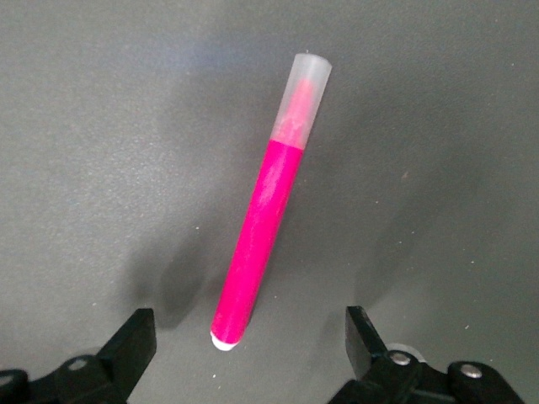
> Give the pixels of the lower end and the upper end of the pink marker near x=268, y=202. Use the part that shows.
x=220, y=349 and x=316, y=55
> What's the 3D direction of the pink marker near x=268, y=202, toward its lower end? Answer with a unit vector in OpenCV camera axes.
[-0.31, 0.94, 0.11]
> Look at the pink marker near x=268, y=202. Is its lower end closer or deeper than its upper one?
Deeper.
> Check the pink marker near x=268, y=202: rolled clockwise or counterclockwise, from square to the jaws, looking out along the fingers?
Clockwise.
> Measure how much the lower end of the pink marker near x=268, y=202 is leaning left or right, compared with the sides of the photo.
18 deg left.
